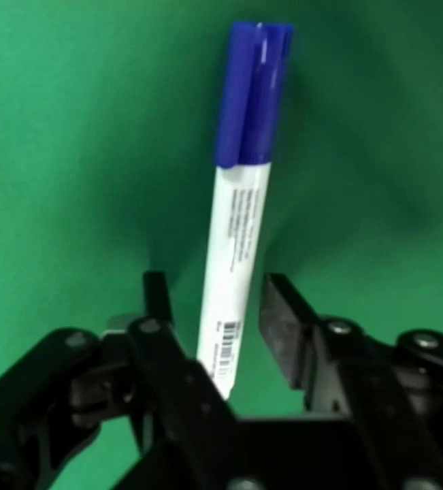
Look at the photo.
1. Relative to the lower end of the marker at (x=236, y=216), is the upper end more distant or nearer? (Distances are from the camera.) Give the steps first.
Ends: upper (x=262, y=23); lower (x=211, y=396)
Axis, lower to upper (right, down, forward): x=0.11, y=-0.88, z=-0.46
Result: Nearer
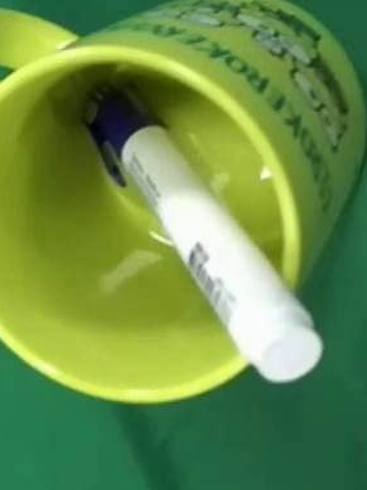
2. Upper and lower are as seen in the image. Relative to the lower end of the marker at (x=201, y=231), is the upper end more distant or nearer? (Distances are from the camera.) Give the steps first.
Ends: upper (x=98, y=92); lower (x=307, y=373)
Axis, lower to upper (right, down, forward): x=-0.34, y=-0.50, z=0.80
Result: More distant
